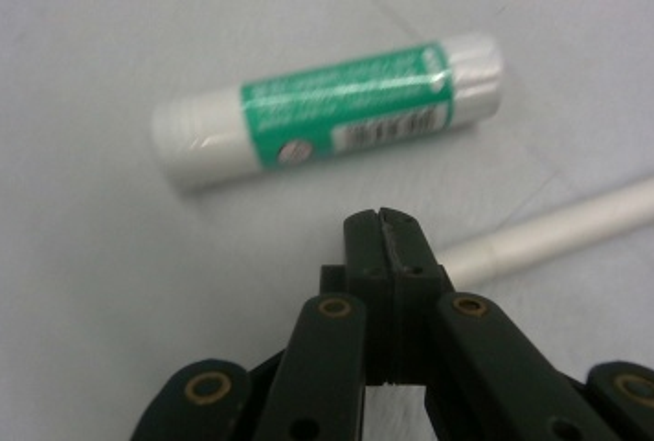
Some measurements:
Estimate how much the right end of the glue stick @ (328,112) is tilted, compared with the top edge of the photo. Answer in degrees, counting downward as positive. -14
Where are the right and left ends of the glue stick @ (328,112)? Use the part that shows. (503,69) and (158,154)
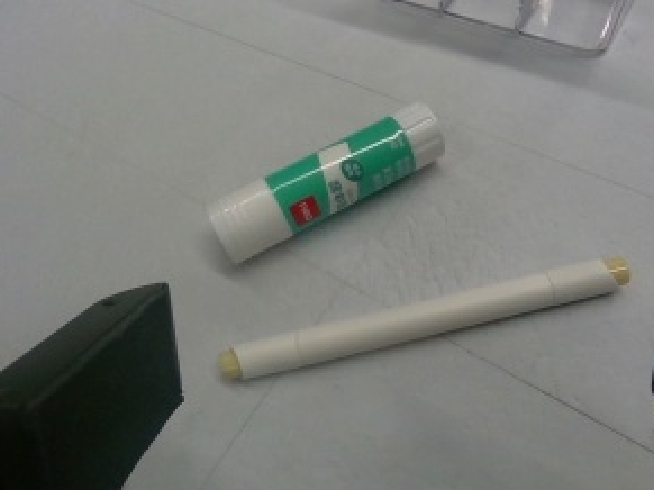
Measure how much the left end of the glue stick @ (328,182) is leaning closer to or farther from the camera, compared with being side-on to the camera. 7 deg closer
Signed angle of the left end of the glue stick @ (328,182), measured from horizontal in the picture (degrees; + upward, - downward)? -27
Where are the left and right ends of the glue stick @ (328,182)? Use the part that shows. (219,238) and (438,126)
